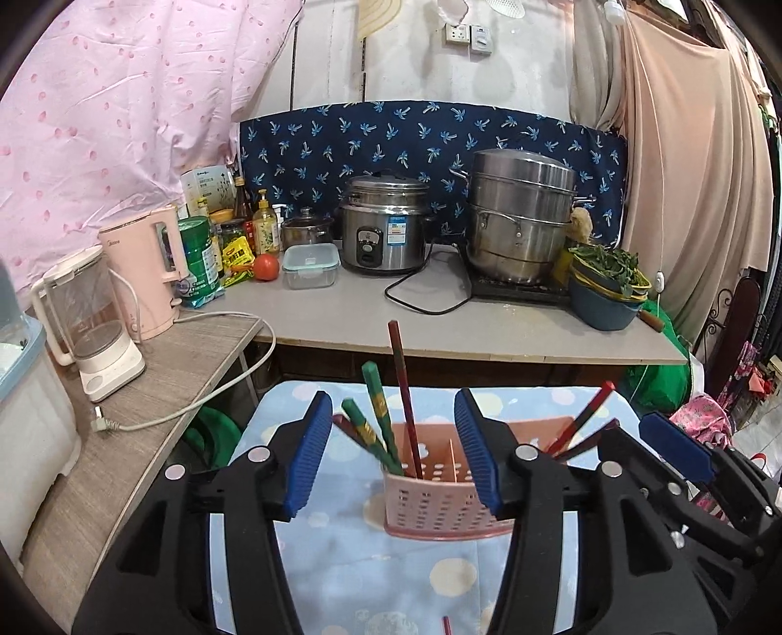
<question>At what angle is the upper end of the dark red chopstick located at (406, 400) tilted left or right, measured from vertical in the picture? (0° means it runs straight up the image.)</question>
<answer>Left by 10°</answer>
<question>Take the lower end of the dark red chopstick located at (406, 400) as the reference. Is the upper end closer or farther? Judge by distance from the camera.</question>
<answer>Closer</answer>
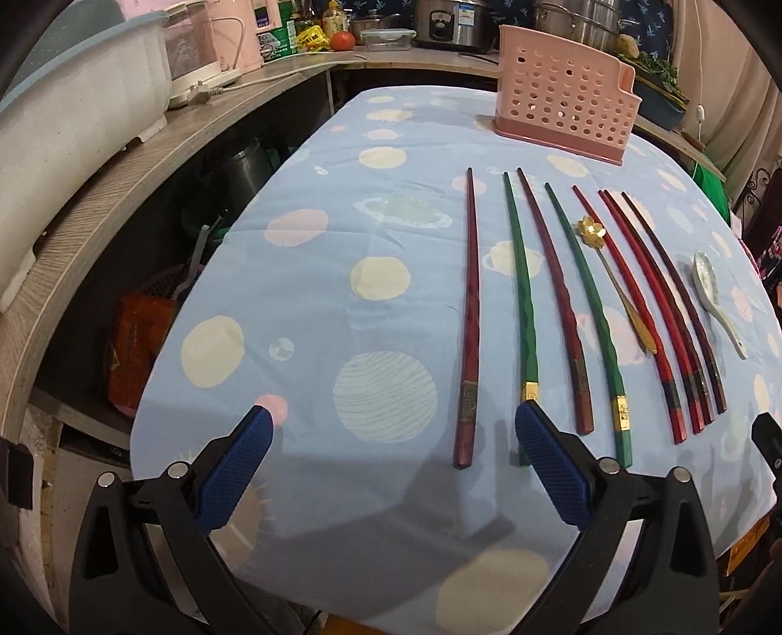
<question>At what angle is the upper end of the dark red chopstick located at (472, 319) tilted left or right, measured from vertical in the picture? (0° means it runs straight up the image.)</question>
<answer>Right by 1°</answer>
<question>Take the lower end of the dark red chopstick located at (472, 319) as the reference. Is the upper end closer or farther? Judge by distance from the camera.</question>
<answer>Farther</answer>
